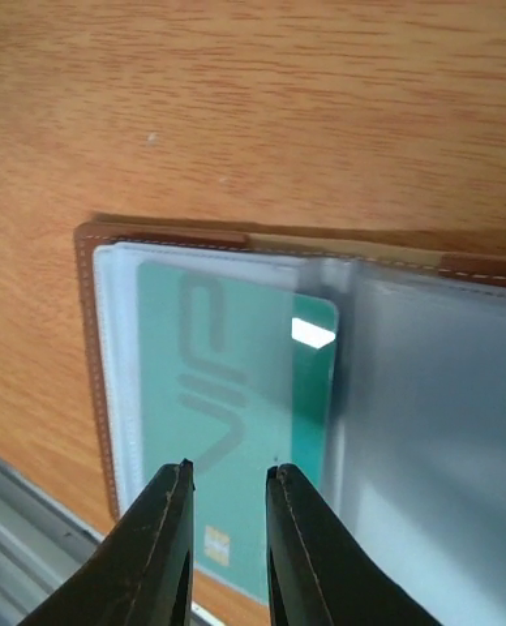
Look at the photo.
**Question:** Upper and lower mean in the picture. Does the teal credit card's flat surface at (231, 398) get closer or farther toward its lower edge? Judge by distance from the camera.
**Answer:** Farther.

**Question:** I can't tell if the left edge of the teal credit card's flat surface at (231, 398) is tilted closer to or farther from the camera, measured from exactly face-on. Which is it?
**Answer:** Farther.

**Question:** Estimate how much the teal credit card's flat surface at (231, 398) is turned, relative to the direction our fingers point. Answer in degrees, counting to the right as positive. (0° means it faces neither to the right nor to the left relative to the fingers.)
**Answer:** -35

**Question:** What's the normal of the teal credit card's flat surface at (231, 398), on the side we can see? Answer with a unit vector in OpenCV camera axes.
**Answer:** x=-0.53, y=0.24, z=-0.81

